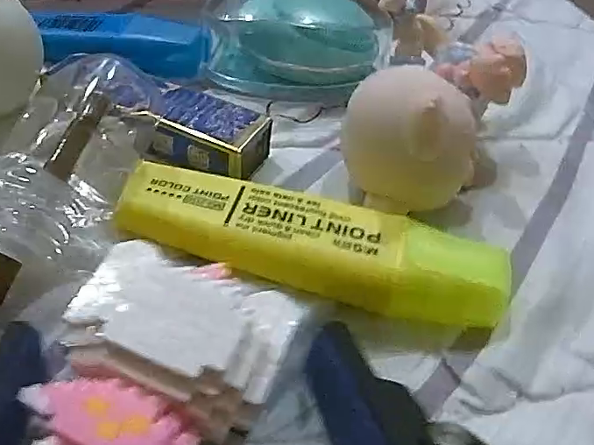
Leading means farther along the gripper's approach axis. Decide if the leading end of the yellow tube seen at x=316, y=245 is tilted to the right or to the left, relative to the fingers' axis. left
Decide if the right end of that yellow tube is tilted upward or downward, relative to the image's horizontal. down
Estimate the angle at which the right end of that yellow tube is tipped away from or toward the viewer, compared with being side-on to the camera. toward by 6°
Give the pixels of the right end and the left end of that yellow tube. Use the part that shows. x=508, y=300 and x=121, y=189
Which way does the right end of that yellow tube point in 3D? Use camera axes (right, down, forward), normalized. [0.95, 0.27, -0.14]
